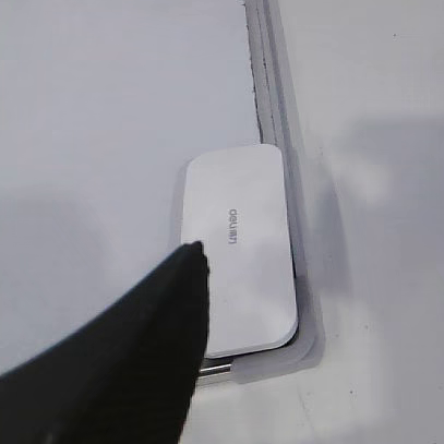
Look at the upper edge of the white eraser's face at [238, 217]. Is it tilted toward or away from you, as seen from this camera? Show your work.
Normal (right, down, forward): [-0.27, -0.55, -0.79]
Result: away from me
